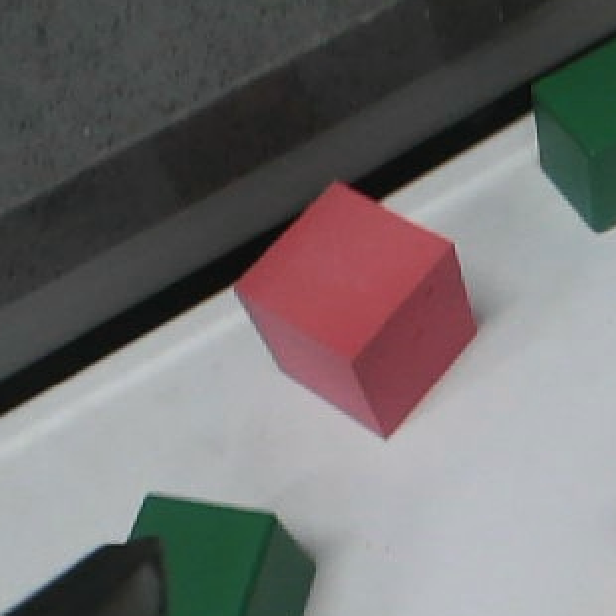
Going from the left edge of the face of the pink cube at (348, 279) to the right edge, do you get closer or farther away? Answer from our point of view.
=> Closer
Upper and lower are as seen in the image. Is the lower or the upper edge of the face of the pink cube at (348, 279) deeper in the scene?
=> Upper
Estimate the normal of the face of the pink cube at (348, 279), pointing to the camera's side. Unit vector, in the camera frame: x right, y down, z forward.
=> [-0.30, -0.51, -0.81]
